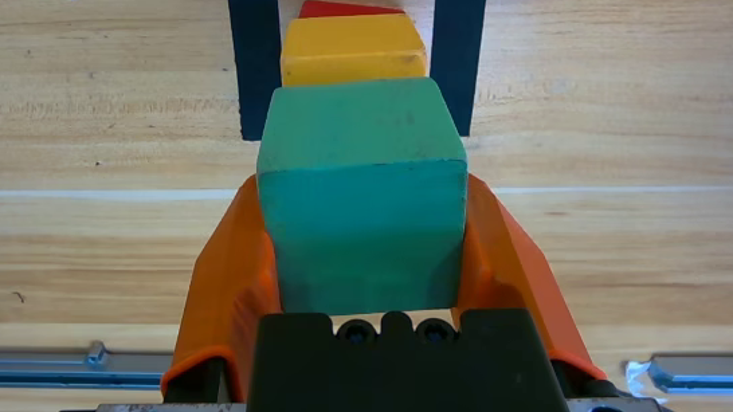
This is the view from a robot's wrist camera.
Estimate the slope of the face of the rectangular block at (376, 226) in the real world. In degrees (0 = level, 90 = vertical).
2°

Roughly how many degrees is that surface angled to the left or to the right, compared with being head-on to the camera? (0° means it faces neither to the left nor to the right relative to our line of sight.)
5° right

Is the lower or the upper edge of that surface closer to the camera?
upper

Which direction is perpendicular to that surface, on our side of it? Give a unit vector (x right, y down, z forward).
(0.06, 0.55, -0.84)

